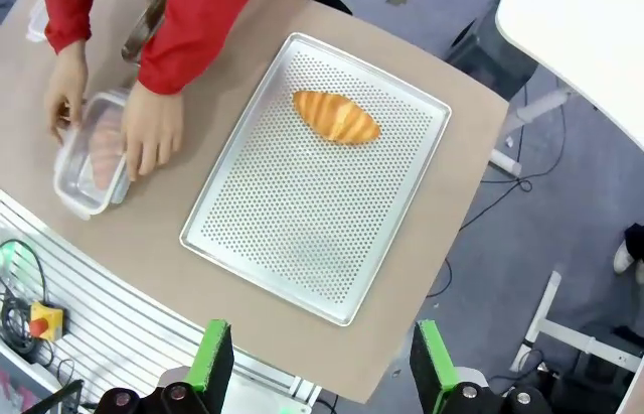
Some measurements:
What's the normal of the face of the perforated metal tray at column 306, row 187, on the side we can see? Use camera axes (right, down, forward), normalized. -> x=0.02, y=-0.07, z=-1.00
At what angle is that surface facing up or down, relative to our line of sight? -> Up by 7°.
